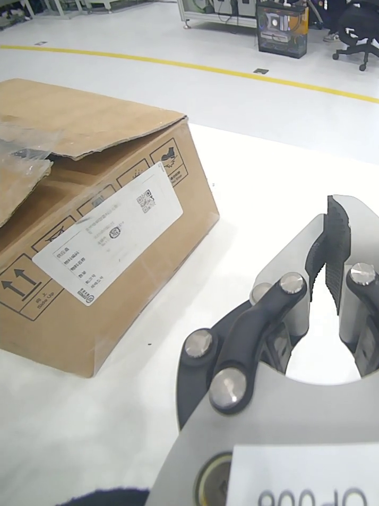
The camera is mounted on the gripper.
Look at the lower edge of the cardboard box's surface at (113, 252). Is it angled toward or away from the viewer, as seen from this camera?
away
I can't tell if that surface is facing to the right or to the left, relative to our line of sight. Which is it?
right
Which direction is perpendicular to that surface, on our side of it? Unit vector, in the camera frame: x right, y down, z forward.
x=0.76, y=0.34, z=-0.55
